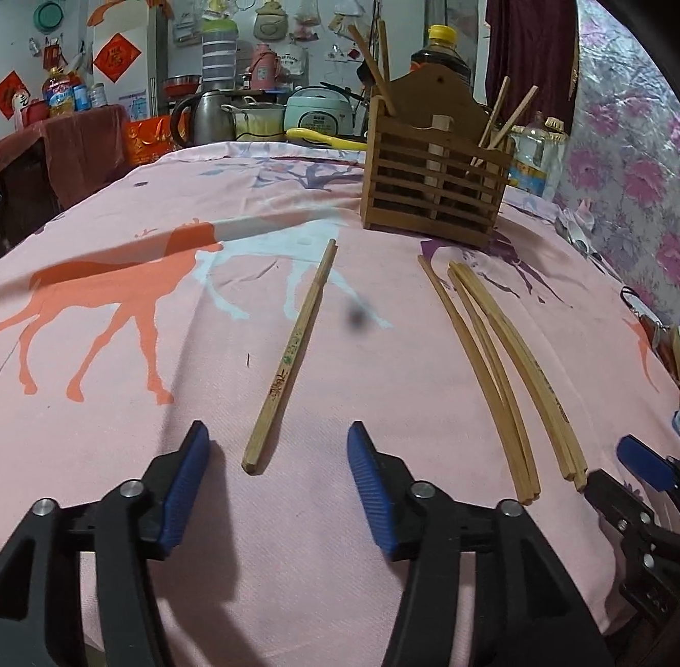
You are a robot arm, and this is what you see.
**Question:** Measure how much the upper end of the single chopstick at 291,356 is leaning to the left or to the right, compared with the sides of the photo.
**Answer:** 20° right

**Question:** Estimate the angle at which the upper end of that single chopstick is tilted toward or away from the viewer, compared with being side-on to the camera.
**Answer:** 53° away

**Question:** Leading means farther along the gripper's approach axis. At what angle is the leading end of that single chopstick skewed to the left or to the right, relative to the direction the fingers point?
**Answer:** 19° right

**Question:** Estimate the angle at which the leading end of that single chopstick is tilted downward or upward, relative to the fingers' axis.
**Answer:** 28° up

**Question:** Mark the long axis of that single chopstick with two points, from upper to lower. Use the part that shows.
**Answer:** 334,239 and 247,473

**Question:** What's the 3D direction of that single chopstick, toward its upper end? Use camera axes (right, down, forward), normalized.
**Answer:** [0.14, -0.62, 0.77]

